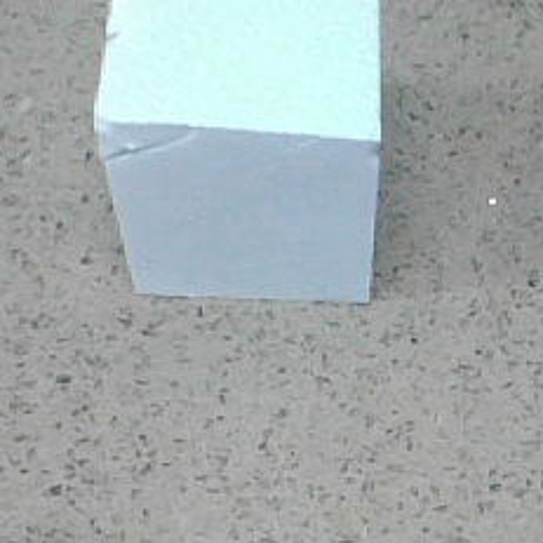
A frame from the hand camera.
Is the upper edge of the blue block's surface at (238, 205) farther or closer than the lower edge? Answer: Closer.
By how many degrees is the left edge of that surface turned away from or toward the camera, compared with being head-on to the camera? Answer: Away by 6°.
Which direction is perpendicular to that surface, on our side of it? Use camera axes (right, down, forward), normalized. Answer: (-0.04, 0.81, -0.59)
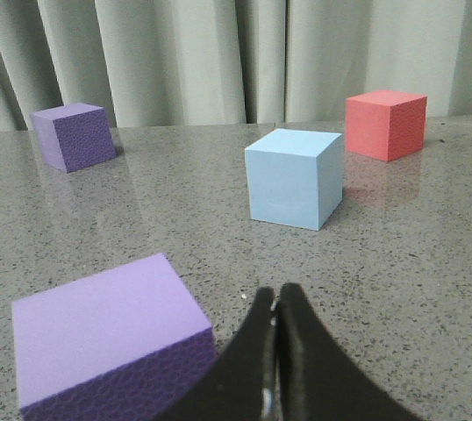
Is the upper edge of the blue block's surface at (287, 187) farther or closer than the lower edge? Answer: Closer.
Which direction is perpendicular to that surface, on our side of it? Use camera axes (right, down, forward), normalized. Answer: (-0.50, 0.41, -0.76)
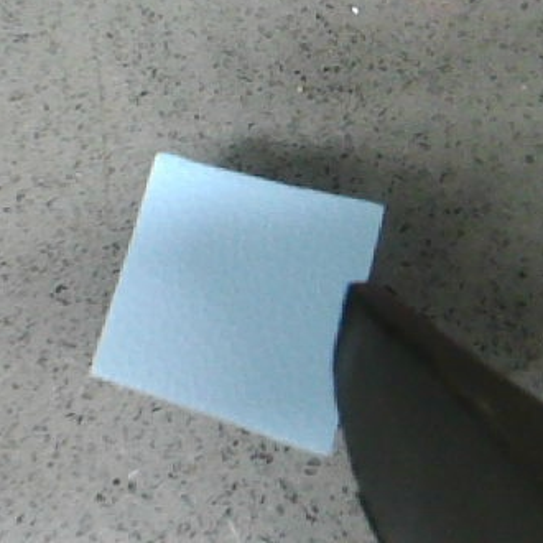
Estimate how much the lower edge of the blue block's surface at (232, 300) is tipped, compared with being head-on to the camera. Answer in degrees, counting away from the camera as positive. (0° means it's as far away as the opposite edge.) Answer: -6
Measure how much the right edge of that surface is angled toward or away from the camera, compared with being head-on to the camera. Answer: Toward by 2°.
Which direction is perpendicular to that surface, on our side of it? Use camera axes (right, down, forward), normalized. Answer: (0.00, -0.13, -0.99)
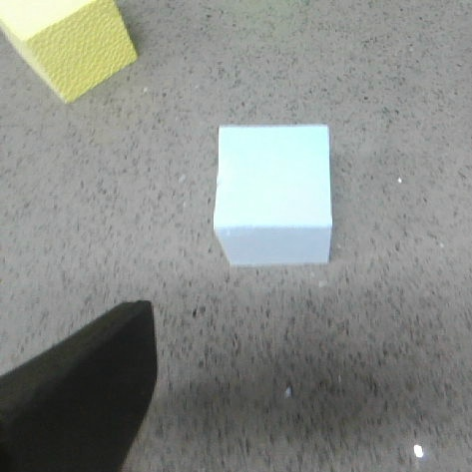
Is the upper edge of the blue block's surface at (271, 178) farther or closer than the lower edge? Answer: Farther.
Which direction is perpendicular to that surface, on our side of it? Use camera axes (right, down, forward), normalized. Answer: (-0.11, -0.38, -0.92)
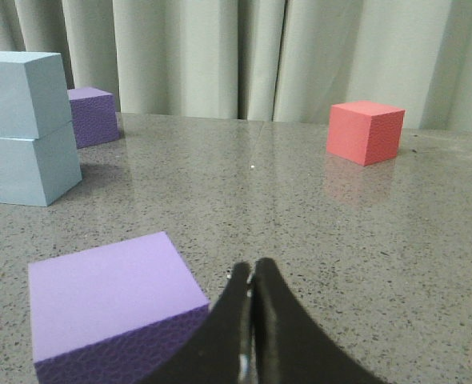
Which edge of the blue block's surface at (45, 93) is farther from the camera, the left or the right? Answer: Right.
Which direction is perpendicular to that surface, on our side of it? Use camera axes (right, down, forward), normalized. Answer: (1.00, 0.06, -0.07)
